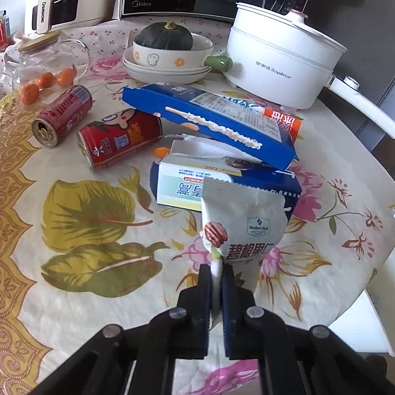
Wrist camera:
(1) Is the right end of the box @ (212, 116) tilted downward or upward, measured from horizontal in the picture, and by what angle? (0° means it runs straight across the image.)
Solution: 21 deg down
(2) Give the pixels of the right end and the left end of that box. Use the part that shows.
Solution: (295, 155) and (124, 88)
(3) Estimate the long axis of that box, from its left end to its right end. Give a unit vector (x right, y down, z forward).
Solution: x=0.93, y=0.37, z=0.02
